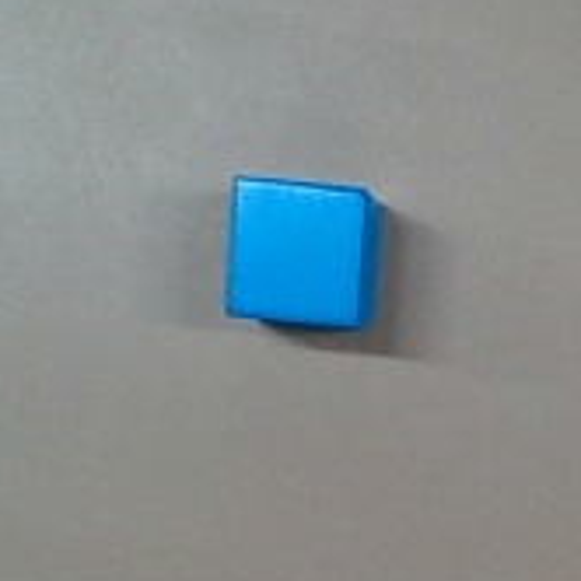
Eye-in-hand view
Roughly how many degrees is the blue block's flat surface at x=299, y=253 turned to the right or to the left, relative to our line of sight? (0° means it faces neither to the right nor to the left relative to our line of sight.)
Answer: 7° left
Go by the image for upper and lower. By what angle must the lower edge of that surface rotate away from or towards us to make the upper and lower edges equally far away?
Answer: Turn it 5° away from us
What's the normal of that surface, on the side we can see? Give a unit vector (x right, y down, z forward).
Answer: (-0.13, -0.07, -0.99)
